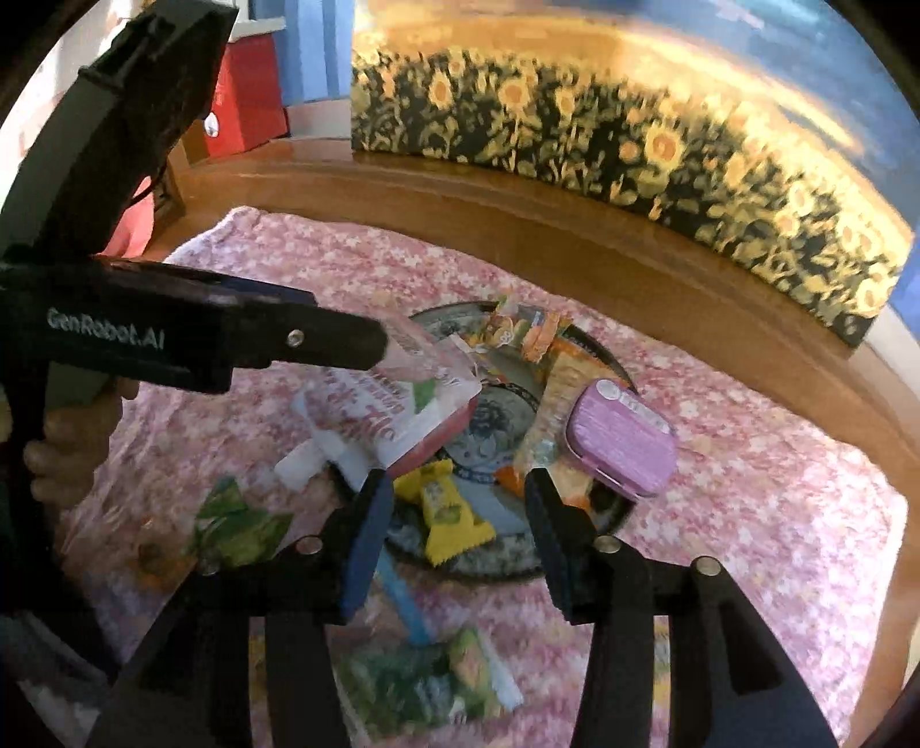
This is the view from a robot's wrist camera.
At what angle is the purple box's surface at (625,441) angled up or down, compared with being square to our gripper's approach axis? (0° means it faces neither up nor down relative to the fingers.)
up by 45 degrees
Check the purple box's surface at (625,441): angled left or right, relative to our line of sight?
right
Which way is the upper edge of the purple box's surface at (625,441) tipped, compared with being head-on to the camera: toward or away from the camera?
away
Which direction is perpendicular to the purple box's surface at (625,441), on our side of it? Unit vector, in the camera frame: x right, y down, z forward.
(0.10, -0.53, -0.84)
